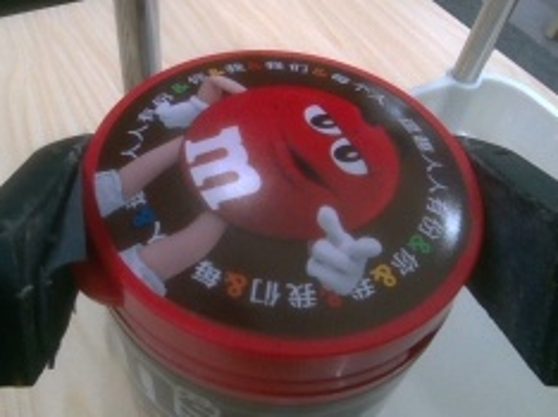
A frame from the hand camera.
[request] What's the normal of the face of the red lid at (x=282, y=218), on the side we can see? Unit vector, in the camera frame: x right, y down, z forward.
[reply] x=0.13, y=-0.55, z=-0.82
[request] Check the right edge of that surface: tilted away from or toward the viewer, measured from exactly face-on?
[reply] away
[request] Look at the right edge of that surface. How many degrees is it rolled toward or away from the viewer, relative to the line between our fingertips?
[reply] away by 2 degrees
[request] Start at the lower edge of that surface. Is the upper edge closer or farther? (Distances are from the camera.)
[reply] farther
